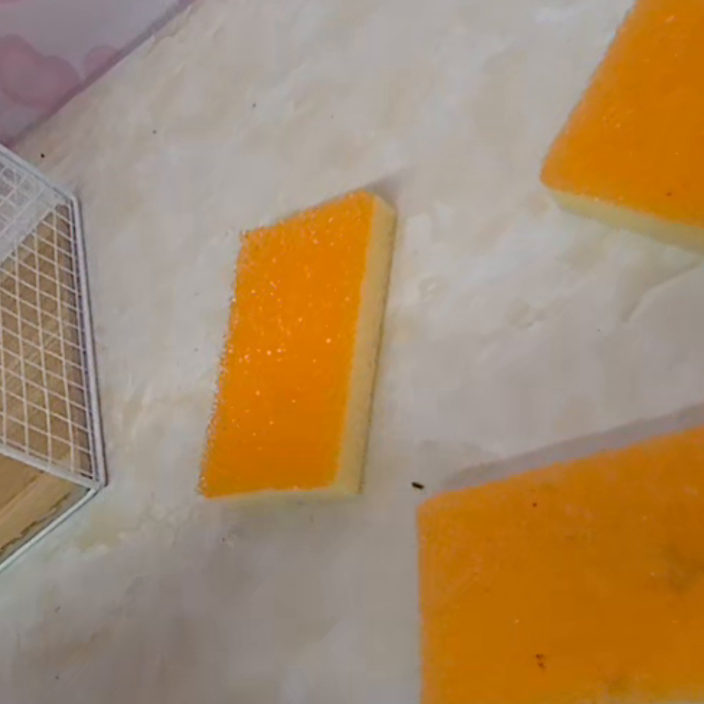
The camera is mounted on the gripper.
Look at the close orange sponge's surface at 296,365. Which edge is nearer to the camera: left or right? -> right
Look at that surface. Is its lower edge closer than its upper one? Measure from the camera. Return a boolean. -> true
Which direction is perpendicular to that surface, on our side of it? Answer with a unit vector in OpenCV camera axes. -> [-0.58, -0.38, -0.72]
